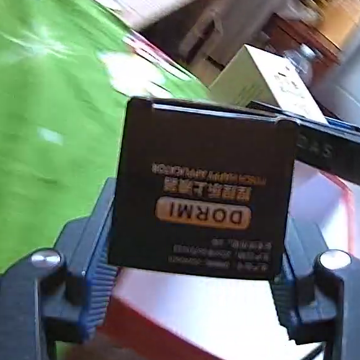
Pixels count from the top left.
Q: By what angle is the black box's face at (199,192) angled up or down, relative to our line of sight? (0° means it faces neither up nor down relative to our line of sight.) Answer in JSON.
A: {"direction": "down", "degrees": 9}
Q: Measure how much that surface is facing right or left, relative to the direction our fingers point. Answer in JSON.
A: {"direction": "left", "degrees": 4}
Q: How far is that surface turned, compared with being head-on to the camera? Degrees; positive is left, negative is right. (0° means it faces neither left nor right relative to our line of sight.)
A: 2
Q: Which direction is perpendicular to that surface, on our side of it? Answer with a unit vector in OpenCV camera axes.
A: x=-0.08, y=0.12, z=-0.99
